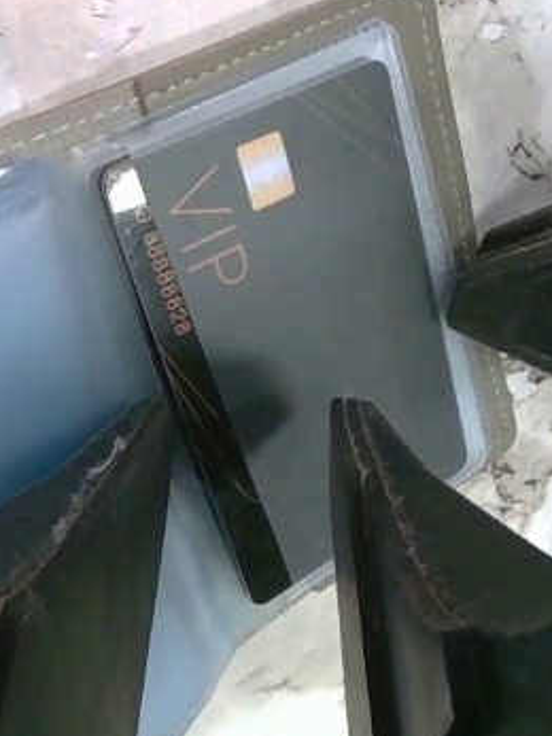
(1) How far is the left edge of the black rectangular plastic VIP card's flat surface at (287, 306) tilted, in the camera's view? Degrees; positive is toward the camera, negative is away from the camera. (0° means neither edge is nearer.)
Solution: 36
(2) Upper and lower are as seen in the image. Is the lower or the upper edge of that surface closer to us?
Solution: upper
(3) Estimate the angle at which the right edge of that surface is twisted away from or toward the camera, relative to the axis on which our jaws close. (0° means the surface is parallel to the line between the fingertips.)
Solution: 35° away
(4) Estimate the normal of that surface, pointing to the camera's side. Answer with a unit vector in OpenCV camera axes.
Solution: (0.56, 0.23, -0.79)
